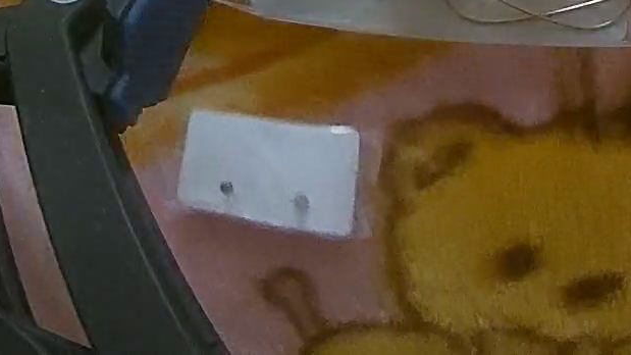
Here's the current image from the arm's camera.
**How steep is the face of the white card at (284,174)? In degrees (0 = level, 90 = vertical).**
13 degrees

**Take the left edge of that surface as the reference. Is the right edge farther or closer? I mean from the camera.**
closer

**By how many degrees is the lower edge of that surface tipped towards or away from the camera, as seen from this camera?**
1 degree away from the camera

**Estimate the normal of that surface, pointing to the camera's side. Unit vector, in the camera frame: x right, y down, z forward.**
(-0.23, 0.02, -0.97)

